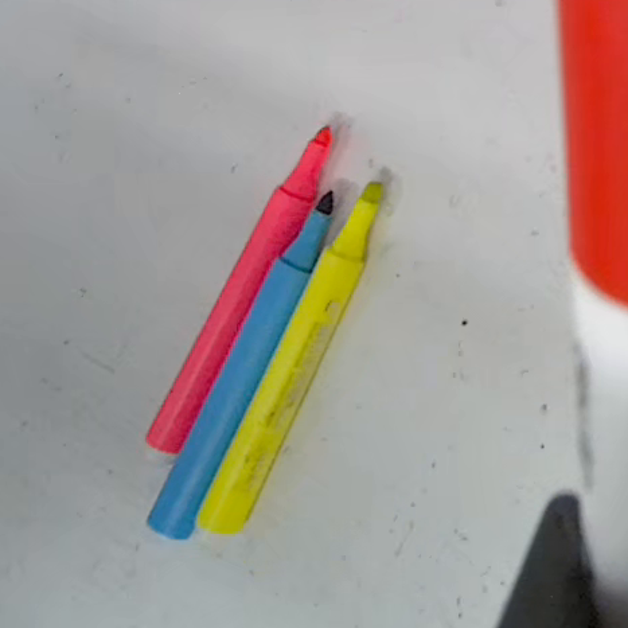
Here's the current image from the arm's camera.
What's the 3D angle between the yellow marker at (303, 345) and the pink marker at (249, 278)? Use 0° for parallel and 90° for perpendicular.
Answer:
3 deg
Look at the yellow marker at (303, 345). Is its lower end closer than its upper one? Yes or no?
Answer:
no
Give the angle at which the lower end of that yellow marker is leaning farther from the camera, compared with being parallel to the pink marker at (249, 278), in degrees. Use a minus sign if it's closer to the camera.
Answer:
0
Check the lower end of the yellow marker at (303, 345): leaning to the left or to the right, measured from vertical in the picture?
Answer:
to the left
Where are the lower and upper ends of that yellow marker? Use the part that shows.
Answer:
(214, 534) and (380, 183)
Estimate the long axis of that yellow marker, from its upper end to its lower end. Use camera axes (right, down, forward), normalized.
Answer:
[-0.40, 0.88, 0.27]
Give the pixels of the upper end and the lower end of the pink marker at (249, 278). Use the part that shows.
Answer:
(332, 128) and (155, 449)
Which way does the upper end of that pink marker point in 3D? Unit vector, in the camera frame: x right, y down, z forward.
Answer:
[0.45, -0.86, -0.26]
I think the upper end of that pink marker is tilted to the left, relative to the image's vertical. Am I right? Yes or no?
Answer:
no
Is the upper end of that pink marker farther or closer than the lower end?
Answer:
closer
